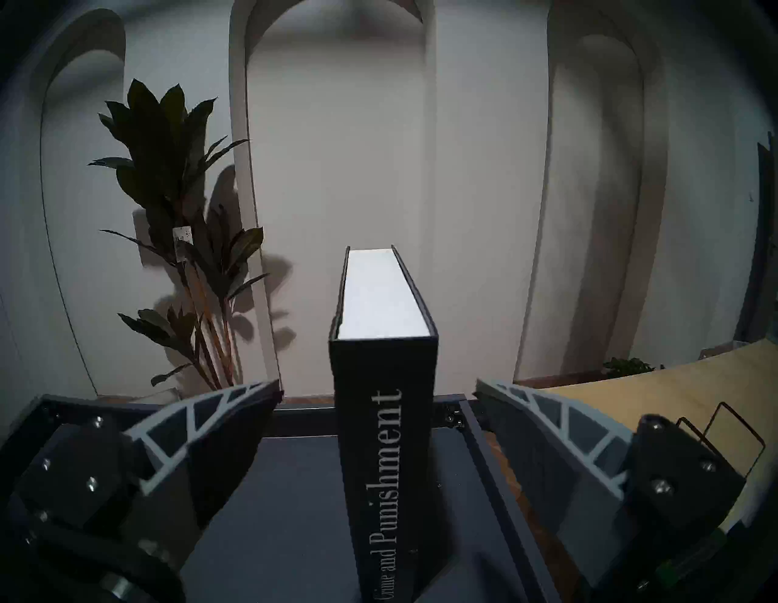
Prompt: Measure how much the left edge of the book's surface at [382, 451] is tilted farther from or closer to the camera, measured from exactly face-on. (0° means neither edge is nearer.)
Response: 4 degrees closer to the camera

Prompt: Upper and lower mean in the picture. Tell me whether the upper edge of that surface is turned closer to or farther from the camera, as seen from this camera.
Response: closer to the camera

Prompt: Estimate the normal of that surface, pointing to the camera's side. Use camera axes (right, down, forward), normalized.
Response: x=0.06, y=0.38, z=-0.92

